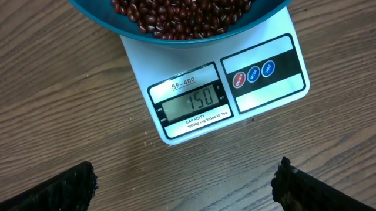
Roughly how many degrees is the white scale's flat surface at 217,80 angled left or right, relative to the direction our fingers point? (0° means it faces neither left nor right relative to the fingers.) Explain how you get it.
Normal (right, down, forward): x=-0.01, y=0.12, z=-0.99
Fingers: x=0.01, y=-0.44, z=0.90
Result: 0°.
